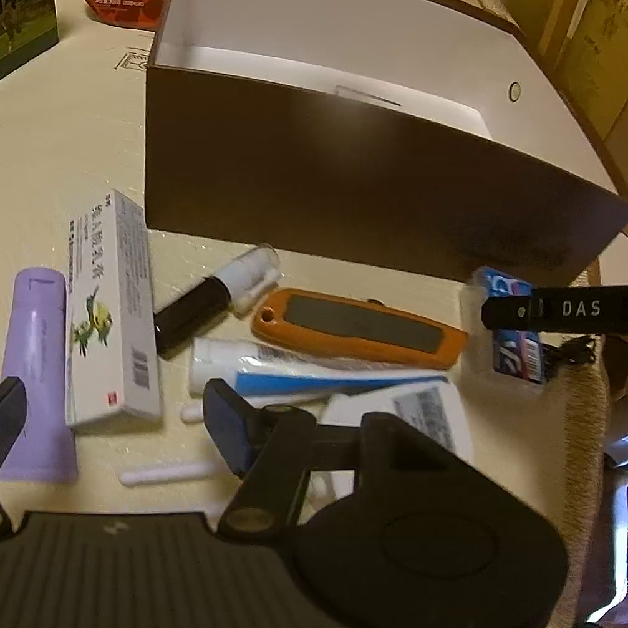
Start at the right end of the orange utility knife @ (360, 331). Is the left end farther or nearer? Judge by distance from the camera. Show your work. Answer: Ends: left (254, 310); right (464, 351)
Axis, right to left (right, down, forward): [-0.94, -0.19, -0.30]
Result: nearer
